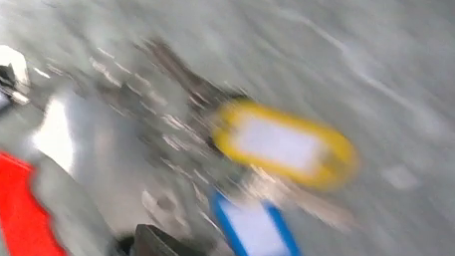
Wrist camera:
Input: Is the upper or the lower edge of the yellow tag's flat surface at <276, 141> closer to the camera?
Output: upper
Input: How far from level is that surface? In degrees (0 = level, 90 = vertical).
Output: 4 degrees
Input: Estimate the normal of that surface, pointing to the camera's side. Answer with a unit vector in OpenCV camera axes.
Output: (0.00, 0.21, -0.98)
